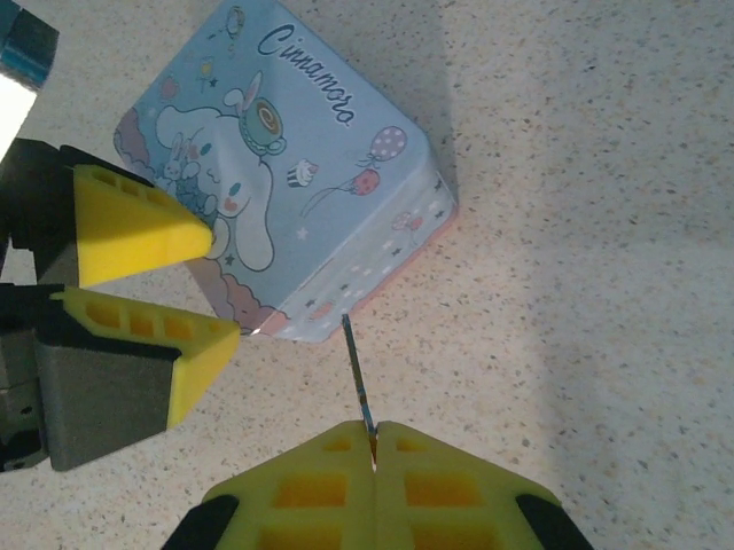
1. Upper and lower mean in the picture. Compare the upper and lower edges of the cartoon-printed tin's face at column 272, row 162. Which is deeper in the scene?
upper
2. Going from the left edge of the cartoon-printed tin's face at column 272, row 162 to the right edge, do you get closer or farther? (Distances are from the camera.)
closer
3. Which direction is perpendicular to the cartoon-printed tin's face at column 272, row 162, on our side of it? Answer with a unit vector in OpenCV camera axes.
x=-0.39, y=-0.20, z=-0.90
